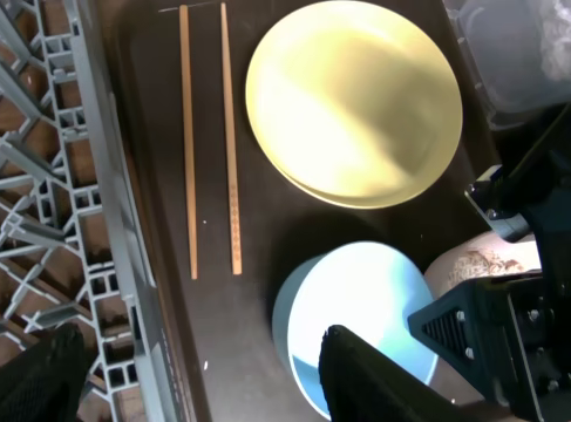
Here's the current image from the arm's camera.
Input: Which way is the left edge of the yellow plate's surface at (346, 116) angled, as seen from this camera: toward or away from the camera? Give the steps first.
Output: Normal (right, down, forward): (0.27, -0.15, -0.95)
Result: toward
